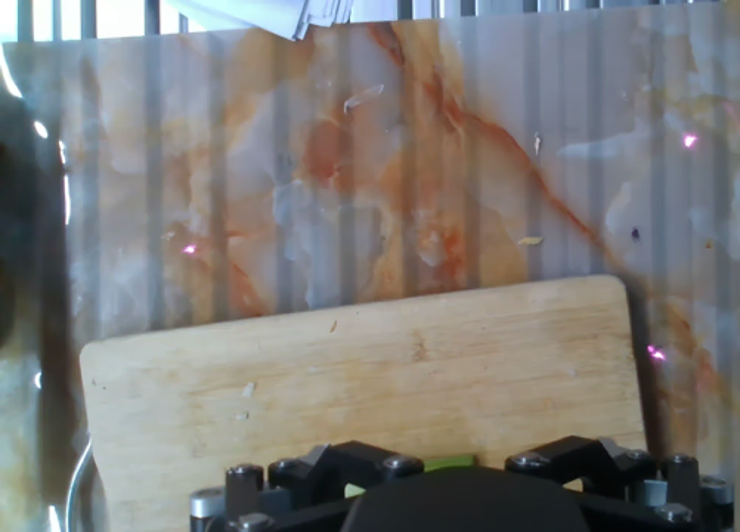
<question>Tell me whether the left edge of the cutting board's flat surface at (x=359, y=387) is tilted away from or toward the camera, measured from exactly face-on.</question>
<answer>away</answer>
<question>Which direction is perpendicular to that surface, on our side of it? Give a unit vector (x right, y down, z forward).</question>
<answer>[-0.14, 0.00, -0.99]</answer>
